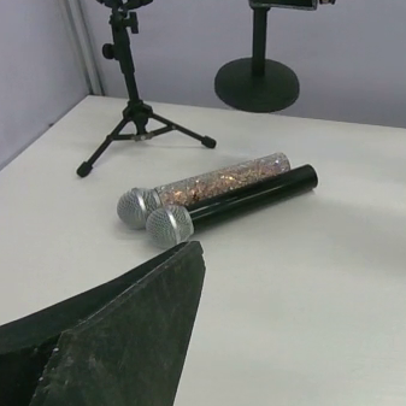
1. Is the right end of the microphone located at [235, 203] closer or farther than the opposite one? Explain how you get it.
Ends: right [316, 174]; left [148, 234]
Axis, left to right (right, down, forward): [0.89, -0.31, 0.34]
Result: Farther.
